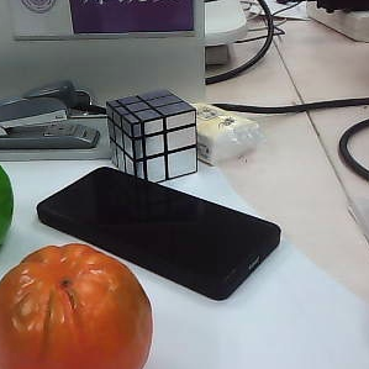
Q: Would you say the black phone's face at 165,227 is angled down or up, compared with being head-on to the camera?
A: up
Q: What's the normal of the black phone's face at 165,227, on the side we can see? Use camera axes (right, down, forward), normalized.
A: [-0.03, -0.86, -0.51]
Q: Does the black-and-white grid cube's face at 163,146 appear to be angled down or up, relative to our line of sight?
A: down
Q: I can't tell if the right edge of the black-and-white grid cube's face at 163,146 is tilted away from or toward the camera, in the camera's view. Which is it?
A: away
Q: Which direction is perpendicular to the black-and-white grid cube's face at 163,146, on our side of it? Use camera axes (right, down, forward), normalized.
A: [0.44, 0.41, -0.80]
